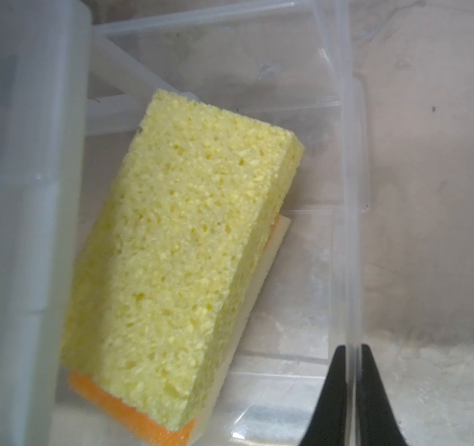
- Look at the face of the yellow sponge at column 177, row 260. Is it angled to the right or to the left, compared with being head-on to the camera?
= to the left
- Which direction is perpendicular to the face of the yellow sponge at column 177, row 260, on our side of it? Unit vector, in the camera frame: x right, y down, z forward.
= [-0.53, -0.15, -0.84]
